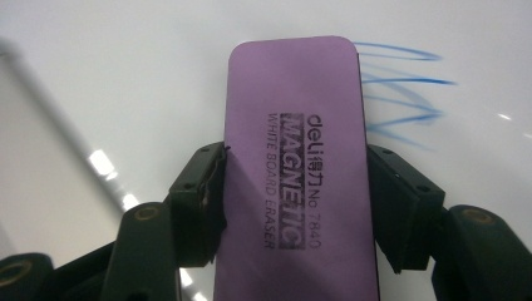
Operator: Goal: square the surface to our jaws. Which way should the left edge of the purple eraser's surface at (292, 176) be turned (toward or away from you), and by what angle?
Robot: Turn it toward me by 7°
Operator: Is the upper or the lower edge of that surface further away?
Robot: The upper edge
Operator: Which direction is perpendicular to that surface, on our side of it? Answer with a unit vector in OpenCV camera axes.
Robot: (-0.12, -0.23, -0.97)
